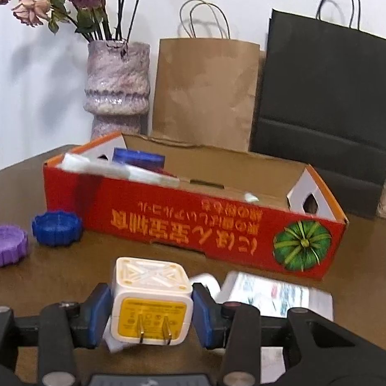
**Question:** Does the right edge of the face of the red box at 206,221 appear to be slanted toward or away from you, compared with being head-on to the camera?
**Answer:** toward

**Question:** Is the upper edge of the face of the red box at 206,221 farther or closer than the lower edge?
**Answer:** closer

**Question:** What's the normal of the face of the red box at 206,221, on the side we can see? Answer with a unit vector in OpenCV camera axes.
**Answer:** (-0.18, 0.38, -0.91)

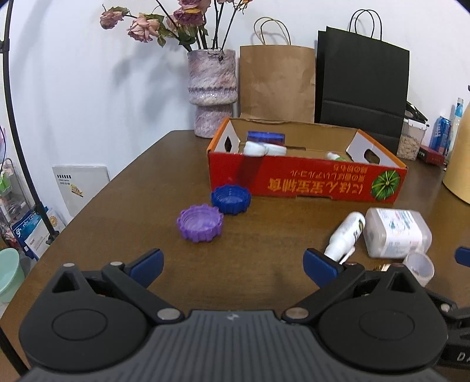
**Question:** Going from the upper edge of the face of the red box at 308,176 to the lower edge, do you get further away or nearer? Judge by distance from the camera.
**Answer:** further away

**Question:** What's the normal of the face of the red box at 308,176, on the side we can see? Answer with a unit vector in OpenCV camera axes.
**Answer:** (-0.09, 0.57, -0.82)

